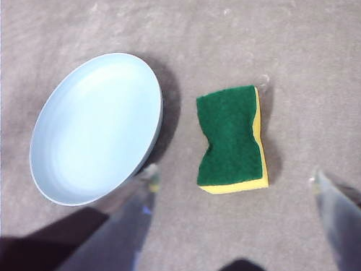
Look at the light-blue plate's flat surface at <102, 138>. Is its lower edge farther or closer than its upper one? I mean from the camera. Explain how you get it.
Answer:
Normal (right, down, forward): (-0.51, -0.31, -0.80)
Result: closer
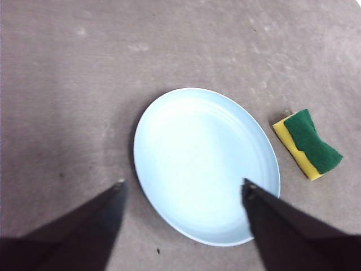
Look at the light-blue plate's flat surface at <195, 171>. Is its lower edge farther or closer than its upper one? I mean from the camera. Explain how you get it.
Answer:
Normal (right, down, forward): (0.39, -0.44, -0.81)
Result: closer
